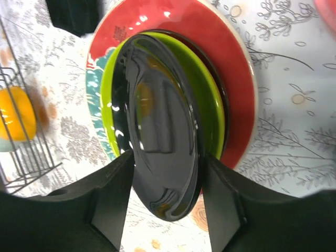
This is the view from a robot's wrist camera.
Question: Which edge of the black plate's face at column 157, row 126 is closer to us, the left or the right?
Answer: Right.

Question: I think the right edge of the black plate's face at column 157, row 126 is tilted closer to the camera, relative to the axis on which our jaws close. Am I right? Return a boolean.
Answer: True

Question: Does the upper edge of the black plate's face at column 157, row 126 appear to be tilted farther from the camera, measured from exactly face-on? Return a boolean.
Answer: False

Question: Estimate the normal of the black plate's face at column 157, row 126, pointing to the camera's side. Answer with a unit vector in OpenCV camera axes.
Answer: [-0.78, 0.14, -0.61]

